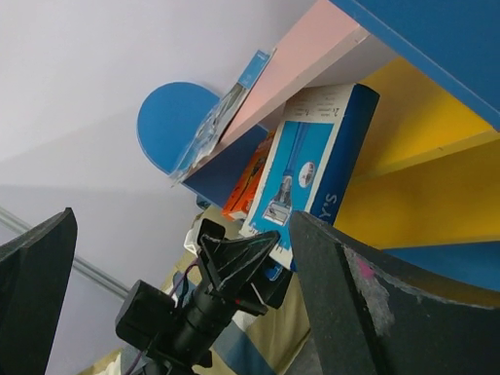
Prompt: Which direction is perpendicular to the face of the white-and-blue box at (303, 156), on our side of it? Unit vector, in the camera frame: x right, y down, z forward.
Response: x=-0.85, y=-0.31, z=-0.43

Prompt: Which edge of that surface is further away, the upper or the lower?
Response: upper

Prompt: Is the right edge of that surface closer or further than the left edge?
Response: closer

